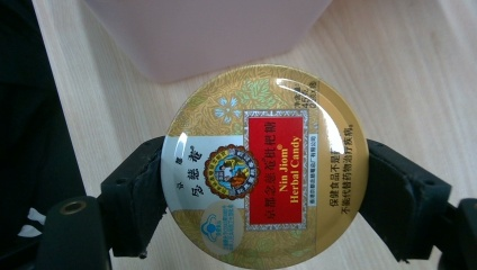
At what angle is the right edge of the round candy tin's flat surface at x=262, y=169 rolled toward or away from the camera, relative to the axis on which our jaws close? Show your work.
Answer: Normal (right, down, forward): [0.01, 0.06, -1.00]
Line between the fingertips: [1.00, 0.01, 0.01]
Result: 0 degrees
